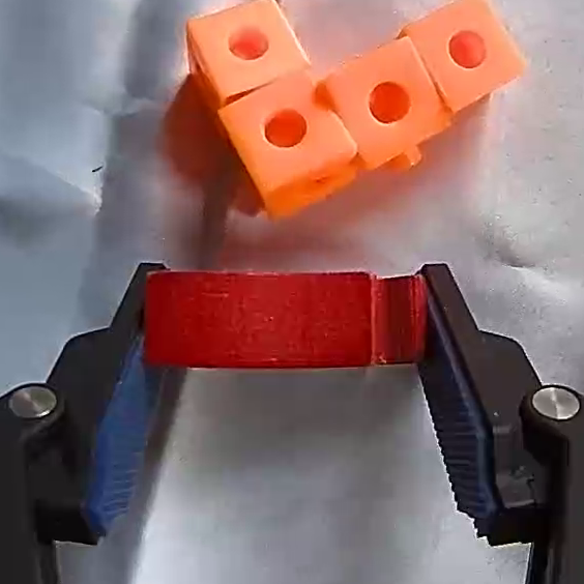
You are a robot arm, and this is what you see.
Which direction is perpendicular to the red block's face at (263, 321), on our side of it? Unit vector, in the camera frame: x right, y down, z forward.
(-0.03, -0.02, -1.00)
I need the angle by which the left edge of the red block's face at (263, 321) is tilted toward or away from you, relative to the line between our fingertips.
away by 2 degrees
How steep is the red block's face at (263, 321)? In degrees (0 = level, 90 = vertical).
4 degrees
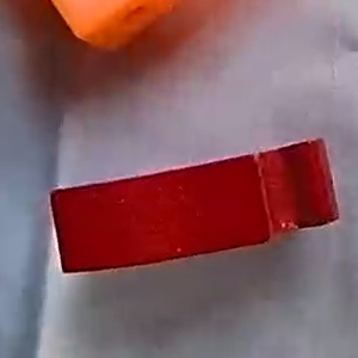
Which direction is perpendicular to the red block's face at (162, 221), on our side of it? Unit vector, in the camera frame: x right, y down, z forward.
(-0.26, 0.21, -0.94)
